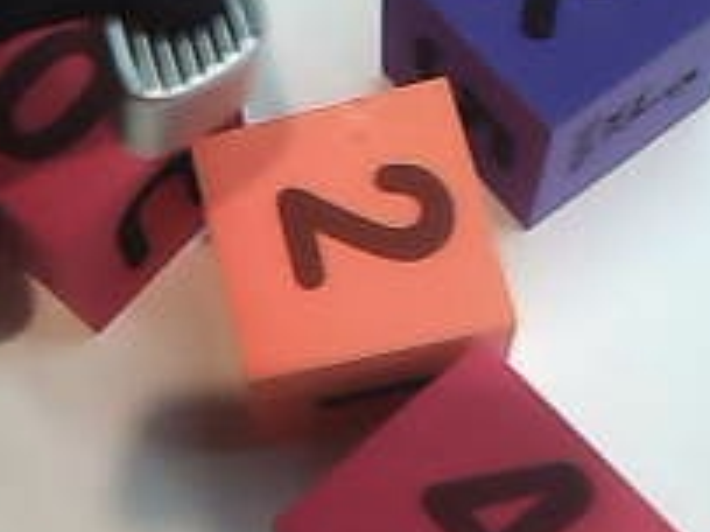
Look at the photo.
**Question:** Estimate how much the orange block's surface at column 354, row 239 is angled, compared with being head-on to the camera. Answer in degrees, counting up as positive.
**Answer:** 21

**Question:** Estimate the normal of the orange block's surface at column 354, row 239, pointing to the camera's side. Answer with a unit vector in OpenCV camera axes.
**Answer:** x=0.00, y=-0.34, z=-0.94

